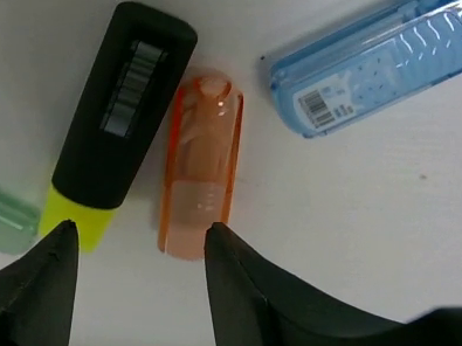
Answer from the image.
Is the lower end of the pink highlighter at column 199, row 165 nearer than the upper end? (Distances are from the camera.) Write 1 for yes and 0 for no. 0
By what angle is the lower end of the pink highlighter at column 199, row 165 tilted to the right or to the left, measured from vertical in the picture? 11° left.
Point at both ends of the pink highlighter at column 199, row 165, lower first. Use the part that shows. column 181, row 258 and column 218, row 71
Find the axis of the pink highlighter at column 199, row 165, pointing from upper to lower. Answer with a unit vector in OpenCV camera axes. (-0.19, 0.75, 0.63)
